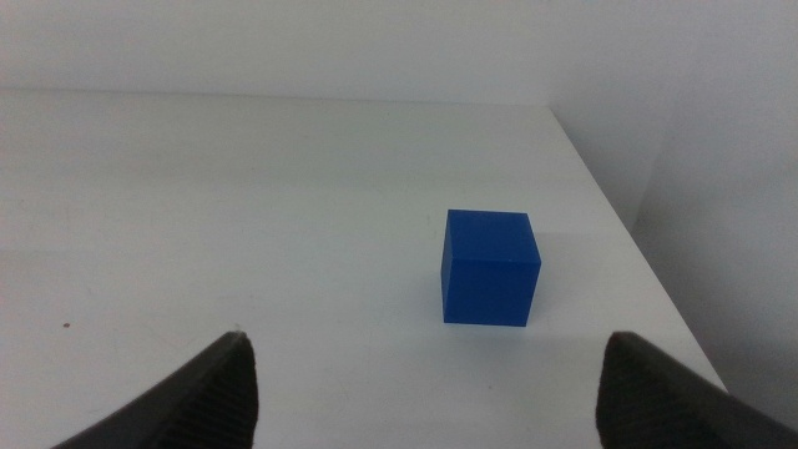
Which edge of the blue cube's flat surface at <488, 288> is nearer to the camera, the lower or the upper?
upper
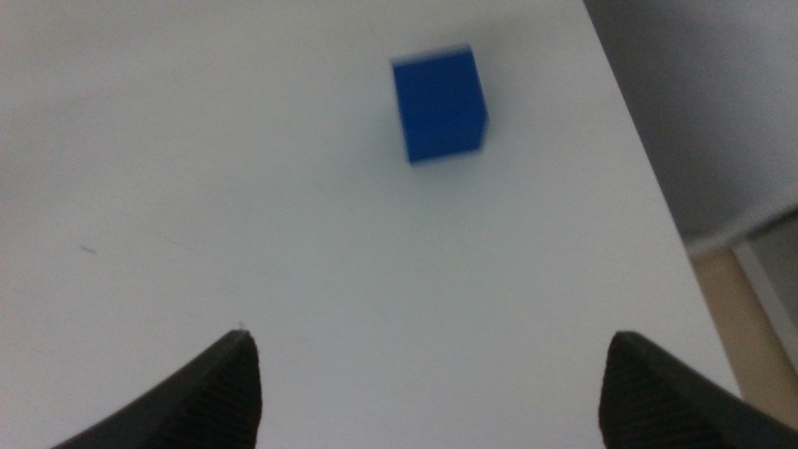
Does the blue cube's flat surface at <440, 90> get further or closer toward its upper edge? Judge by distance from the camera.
further
